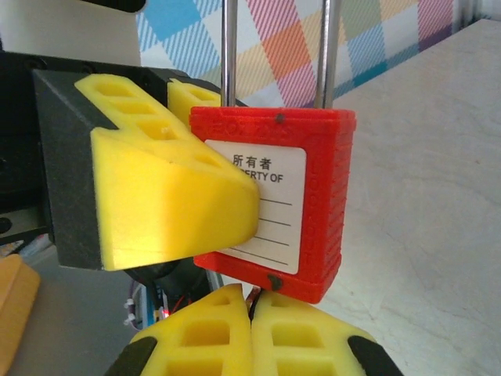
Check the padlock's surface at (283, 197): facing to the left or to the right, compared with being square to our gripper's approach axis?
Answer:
to the left
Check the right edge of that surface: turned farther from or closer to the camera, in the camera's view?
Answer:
closer to the camera
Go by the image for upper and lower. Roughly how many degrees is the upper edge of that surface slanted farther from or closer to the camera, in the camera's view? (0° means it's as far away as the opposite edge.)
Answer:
closer to the camera by 15 degrees
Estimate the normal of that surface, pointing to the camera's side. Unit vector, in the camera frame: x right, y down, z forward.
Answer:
(-0.47, 0.21, -0.85)
